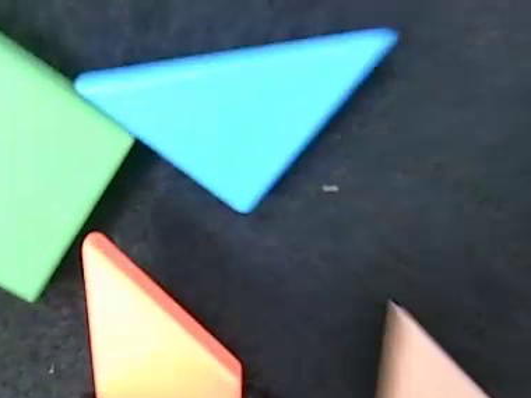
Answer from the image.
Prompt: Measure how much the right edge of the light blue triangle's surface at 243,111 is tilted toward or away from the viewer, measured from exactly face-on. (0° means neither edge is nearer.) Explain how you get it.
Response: Normal (right, down, forward): x=0.09, y=0.25, z=-0.97
Result: Away by 3 degrees.

